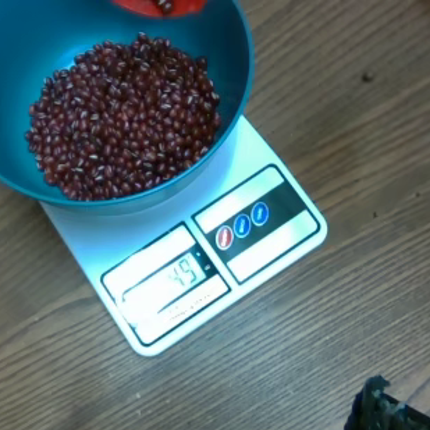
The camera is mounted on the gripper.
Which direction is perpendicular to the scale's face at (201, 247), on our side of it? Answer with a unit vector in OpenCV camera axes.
(0.10, -0.25, -0.96)
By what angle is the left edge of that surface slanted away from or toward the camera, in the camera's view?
4° toward the camera
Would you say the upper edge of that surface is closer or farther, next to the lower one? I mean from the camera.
farther
